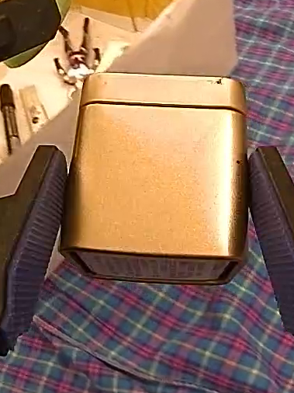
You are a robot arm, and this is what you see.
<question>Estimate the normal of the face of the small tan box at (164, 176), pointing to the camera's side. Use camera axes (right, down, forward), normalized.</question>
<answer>x=-0.08, y=-0.31, z=-0.95</answer>
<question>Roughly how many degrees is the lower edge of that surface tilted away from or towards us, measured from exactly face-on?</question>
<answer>21 deg towards us</answer>
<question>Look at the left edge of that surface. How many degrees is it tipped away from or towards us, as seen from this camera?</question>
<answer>3 deg away from us</answer>
